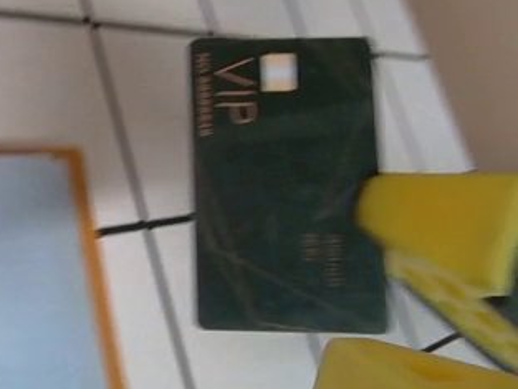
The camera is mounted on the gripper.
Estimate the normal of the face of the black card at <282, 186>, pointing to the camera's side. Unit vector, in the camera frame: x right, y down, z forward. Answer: (0.22, -0.04, -0.98)
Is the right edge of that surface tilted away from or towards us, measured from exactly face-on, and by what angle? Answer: 14 degrees away from us
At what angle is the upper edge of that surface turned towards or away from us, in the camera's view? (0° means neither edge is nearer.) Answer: 3 degrees away from us
